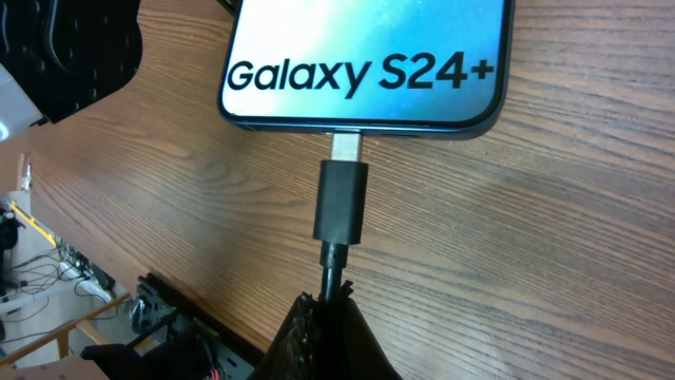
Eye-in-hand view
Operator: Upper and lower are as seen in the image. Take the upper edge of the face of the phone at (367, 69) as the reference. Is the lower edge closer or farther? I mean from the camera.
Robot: closer
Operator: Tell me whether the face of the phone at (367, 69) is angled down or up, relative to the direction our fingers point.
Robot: up
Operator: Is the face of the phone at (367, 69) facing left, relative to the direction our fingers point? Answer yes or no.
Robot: yes
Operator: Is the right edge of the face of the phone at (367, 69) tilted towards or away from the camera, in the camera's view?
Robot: towards the camera
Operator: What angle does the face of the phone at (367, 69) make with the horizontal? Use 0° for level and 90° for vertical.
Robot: 18 degrees
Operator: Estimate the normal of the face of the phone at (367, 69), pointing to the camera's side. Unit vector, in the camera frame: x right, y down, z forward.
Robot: (-0.34, -0.15, -0.93)
